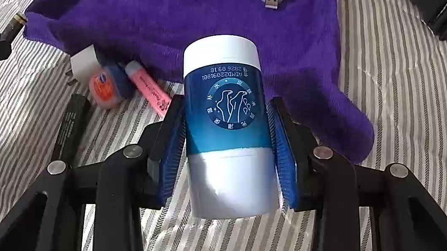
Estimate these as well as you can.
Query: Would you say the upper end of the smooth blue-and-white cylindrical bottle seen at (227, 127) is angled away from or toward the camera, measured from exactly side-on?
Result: away
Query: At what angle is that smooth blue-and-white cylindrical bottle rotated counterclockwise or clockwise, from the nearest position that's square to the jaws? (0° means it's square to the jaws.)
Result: 4 deg counterclockwise
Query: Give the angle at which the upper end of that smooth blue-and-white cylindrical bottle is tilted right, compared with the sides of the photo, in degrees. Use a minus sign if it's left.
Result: -3
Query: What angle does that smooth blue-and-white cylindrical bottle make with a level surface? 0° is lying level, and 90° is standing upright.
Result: 11 deg
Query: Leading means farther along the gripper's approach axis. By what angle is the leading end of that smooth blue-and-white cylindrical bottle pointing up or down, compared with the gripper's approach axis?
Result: 48 deg up
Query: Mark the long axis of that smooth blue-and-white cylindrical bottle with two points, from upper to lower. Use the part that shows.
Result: (222, 35) and (231, 218)
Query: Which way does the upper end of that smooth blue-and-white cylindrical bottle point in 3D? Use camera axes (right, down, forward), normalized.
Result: [-0.04, -0.99, 0.13]
